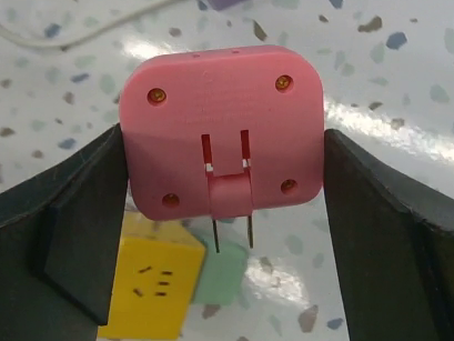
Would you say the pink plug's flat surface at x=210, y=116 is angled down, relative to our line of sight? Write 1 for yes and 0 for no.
1
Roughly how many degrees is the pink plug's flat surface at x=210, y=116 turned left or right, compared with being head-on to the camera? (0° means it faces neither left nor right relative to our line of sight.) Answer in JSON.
{"direction": "right", "degrees": 1}
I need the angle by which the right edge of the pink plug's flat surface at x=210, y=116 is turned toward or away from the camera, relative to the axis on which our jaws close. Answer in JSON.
{"direction": "away", "degrees": 3}
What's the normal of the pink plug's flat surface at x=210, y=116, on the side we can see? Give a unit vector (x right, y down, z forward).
x=0.05, y=0.48, z=-0.88
